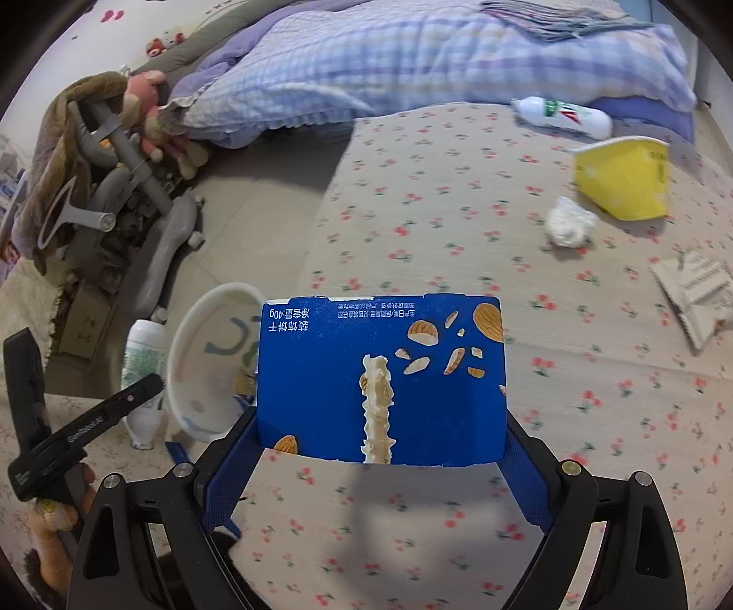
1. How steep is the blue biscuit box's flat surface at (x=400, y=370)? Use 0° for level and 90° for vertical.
14°
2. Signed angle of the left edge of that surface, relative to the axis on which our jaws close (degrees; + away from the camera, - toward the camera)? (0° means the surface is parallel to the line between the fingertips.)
9
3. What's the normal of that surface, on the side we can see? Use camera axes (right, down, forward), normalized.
x=-0.18, y=-0.29, z=-0.94
